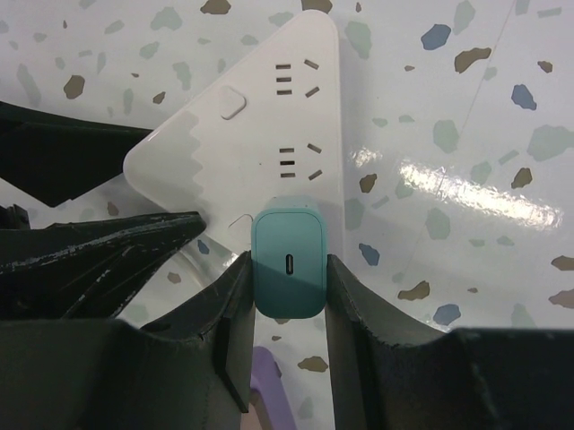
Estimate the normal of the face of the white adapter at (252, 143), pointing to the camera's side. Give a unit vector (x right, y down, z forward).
x=-0.05, y=0.09, z=-0.99
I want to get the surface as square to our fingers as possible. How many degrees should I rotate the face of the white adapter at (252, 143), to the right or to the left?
Turn it right by 2°
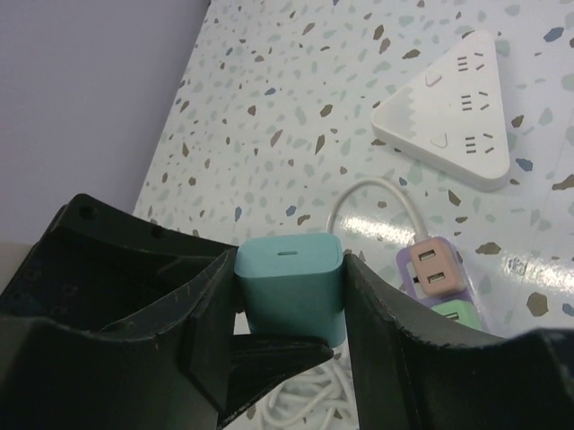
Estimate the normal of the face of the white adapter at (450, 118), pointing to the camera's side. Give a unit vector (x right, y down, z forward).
x=-0.39, y=-0.26, z=-0.88
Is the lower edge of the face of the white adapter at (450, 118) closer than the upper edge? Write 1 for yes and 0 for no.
1
